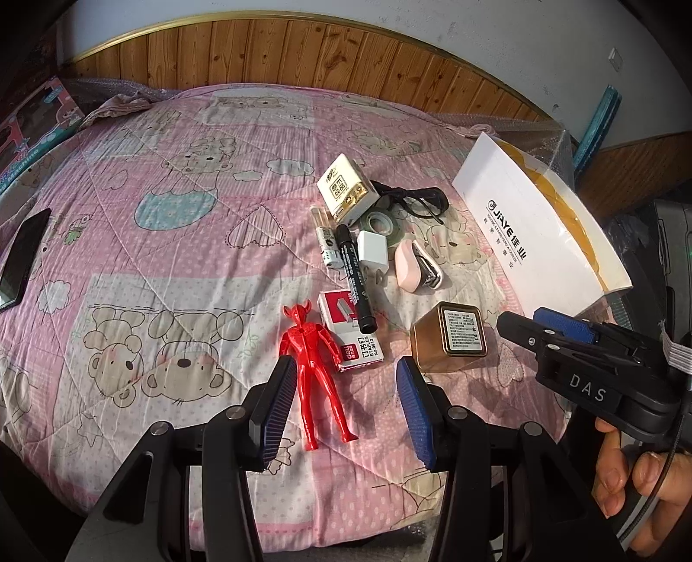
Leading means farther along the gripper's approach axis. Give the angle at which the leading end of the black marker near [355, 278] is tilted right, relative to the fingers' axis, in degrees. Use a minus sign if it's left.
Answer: -10
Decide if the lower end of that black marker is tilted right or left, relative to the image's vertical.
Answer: Right
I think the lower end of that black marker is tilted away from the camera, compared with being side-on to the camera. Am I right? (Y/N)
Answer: N
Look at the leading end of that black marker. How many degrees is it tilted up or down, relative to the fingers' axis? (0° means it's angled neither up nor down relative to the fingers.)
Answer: 33 degrees up
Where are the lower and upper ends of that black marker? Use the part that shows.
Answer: [369, 334] and [341, 223]
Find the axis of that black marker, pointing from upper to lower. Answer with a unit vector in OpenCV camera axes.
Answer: (0.15, 0.71, -0.69)
